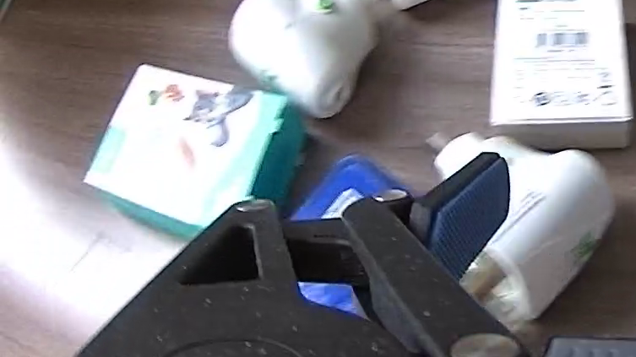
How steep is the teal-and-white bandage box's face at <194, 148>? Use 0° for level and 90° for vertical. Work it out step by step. Normal (right, down, forward): x=-0.34, y=-0.44, z=-0.83
Up: x=-0.35, y=-0.45, z=-0.83
Result: 1 degree.
